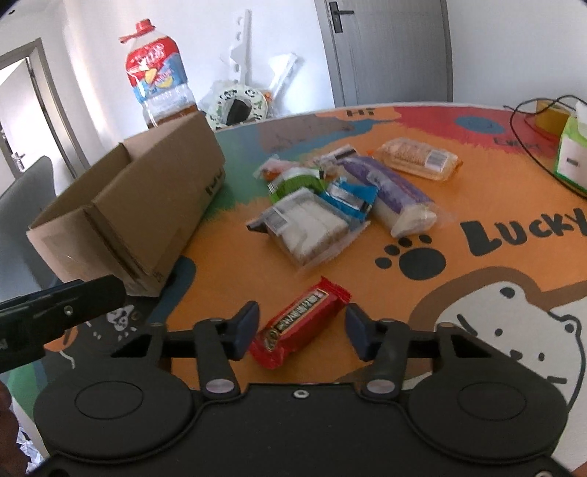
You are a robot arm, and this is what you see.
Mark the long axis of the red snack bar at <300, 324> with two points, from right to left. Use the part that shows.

<343, 286> and <256, 361>

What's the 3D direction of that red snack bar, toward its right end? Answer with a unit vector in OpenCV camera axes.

(0.73, -0.50, 0.47)

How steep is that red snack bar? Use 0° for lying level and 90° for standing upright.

6°

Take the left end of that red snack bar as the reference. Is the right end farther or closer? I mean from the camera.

farther

